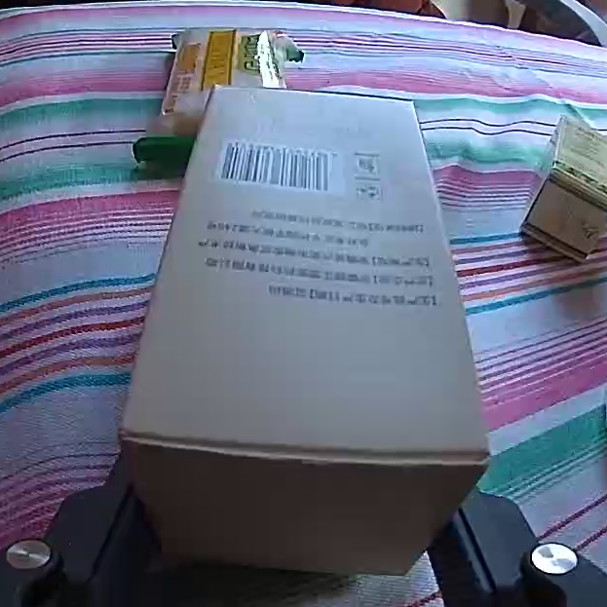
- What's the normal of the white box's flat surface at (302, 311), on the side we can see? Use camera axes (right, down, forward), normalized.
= (0.08, -0.65, -0.75)
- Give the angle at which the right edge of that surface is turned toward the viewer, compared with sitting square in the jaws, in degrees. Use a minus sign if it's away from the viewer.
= -3
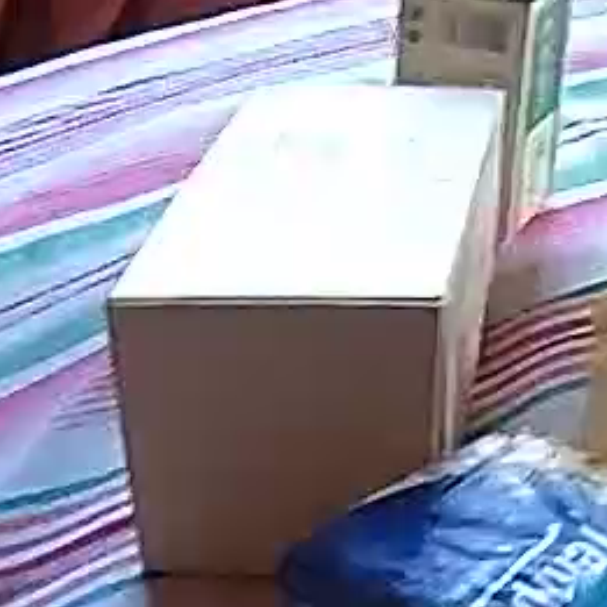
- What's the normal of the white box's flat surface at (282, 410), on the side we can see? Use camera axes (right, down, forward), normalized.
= (-0.18, 0.44, -0.88)
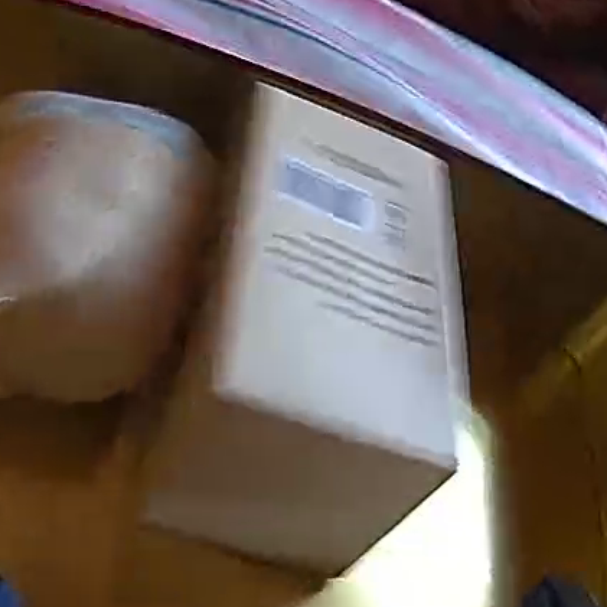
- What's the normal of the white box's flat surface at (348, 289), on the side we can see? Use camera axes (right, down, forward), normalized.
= (0.43, -0.61, -0.67)
